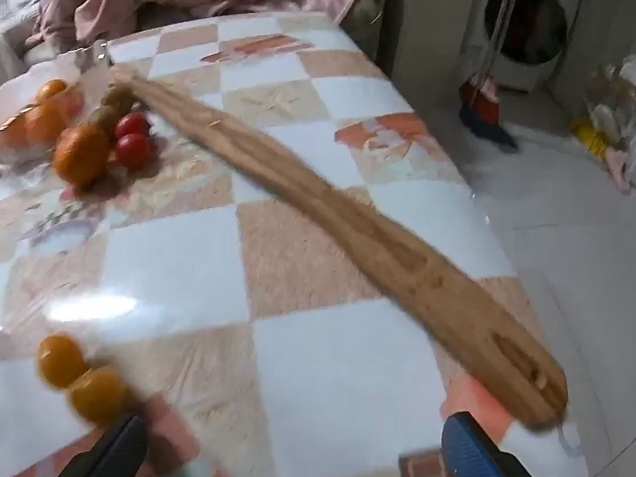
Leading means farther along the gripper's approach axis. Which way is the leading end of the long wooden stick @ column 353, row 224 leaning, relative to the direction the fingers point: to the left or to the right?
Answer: left
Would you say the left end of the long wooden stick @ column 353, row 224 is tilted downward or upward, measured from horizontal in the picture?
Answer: up
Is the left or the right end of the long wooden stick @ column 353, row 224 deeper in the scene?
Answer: left
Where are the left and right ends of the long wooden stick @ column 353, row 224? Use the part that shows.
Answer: column 112, row 72 and column 563, row 418
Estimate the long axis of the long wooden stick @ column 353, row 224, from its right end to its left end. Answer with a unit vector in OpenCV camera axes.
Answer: (-0.70, -0.58, 0.42)
